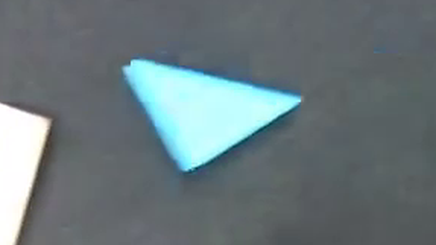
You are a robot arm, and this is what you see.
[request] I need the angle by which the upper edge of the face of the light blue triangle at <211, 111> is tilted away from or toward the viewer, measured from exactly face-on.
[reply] 2 degrees toward the viewer
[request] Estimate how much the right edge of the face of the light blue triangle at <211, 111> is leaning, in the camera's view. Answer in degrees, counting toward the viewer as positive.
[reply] -9
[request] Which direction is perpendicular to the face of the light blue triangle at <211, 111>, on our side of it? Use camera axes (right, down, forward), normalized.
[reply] x=0.16, y=0.05, z=-0.99
